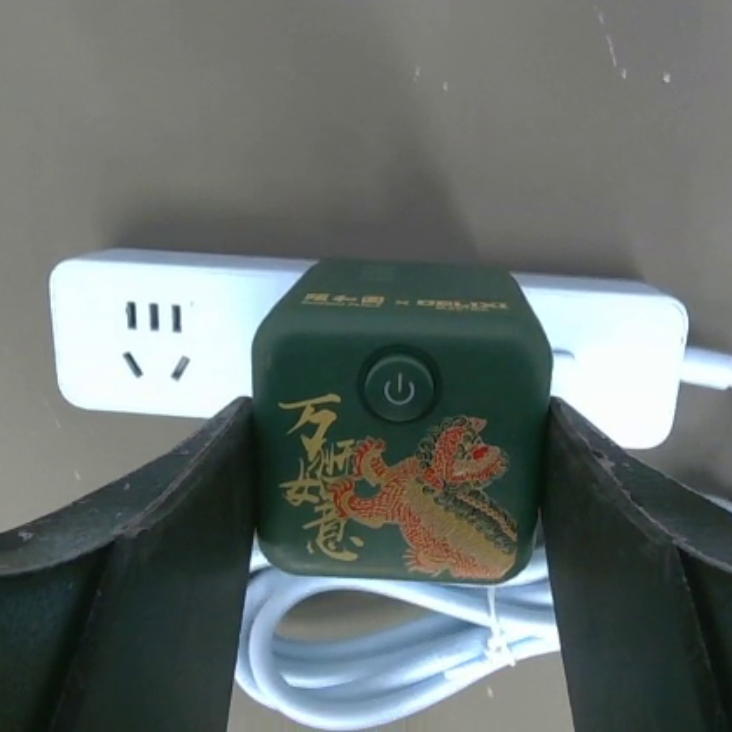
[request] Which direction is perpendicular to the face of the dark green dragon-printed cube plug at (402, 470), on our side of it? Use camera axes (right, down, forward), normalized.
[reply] [-0.05, 0.33, -0.94]
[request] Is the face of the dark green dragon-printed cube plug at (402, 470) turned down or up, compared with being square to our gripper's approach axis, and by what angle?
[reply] up by 35°
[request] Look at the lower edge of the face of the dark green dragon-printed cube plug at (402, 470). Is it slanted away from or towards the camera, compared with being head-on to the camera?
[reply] away from the camera
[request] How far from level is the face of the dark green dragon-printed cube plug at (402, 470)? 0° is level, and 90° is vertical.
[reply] 4°
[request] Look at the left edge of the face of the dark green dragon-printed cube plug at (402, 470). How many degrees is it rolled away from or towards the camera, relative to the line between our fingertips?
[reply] towards the camera by 1°
